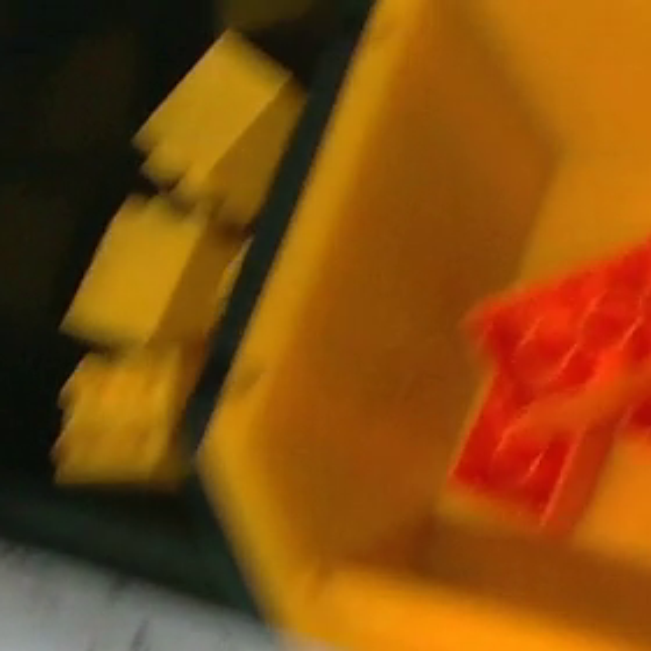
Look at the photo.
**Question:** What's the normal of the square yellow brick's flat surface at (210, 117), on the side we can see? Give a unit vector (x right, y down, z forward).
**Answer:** x=-0.54, y=-0.38, z=-0.75

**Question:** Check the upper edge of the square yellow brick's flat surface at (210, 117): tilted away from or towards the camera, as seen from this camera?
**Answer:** away from the camera

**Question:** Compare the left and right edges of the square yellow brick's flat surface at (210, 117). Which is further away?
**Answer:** the left edge

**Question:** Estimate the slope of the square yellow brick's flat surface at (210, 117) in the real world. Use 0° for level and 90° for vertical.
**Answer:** 2 degrees

